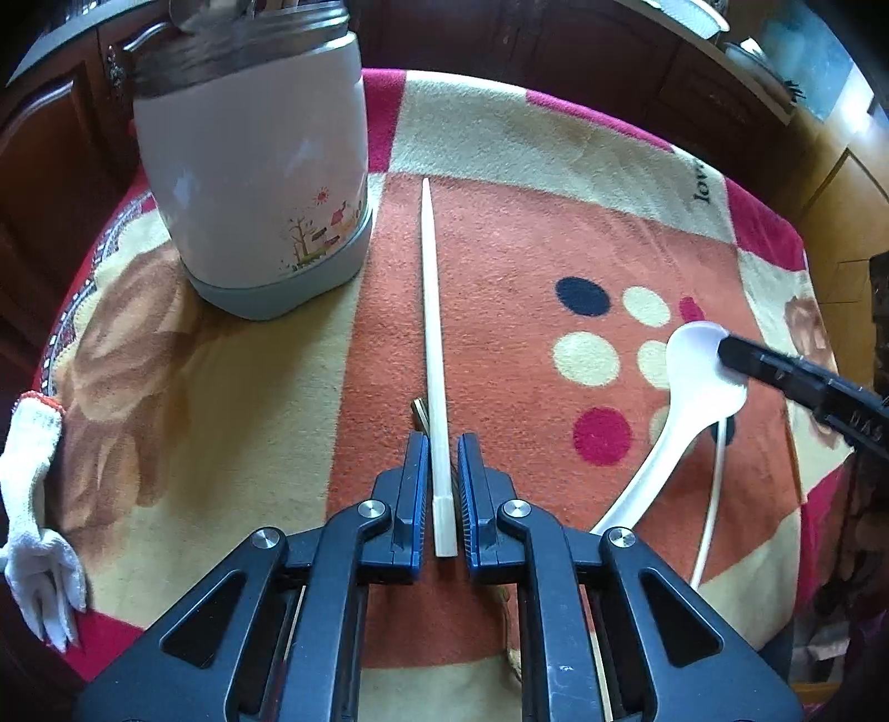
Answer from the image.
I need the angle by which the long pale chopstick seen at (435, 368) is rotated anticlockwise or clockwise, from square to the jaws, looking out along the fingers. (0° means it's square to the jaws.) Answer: Anticlockwise by 4°.
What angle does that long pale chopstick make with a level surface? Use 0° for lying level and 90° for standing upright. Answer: 2°.
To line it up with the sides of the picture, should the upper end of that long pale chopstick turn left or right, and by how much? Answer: Turn it right by 3°.
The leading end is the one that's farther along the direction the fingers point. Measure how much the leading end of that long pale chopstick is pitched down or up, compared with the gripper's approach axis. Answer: Up by 47°.
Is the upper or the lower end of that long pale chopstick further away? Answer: Upper.
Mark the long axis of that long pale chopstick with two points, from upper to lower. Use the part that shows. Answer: (424, 178) and (446, 557)
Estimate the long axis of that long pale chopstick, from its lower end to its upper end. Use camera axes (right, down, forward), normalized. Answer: [-0.06, -0.88, 0.47]
